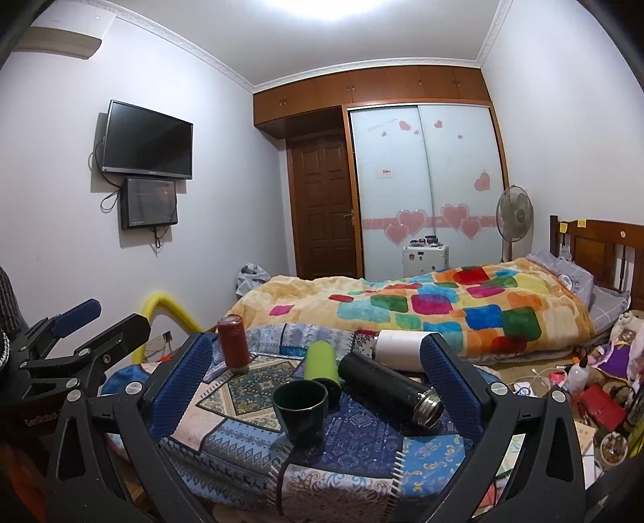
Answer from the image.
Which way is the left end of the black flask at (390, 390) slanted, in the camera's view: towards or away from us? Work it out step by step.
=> Ends: left (342, 358); right (439, 419)
Axis, right to left (right, down, forward): [-0.50, -0.09, 0.86]
Result: away
